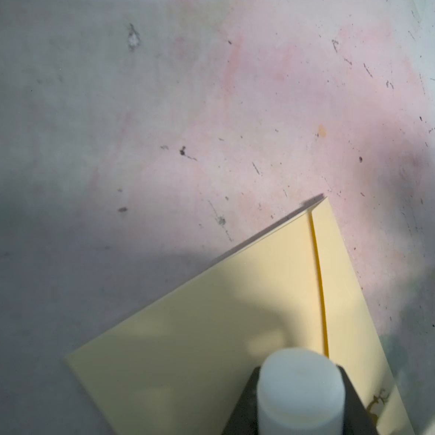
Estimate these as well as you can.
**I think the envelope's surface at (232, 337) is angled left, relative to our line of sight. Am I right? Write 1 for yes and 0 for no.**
0

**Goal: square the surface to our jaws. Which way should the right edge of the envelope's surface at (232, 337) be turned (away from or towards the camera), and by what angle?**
turn it towards the camera by 36 degrees

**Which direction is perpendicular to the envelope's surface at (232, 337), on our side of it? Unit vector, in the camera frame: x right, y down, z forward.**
x=0.33, y=-0.14, z=-0.93

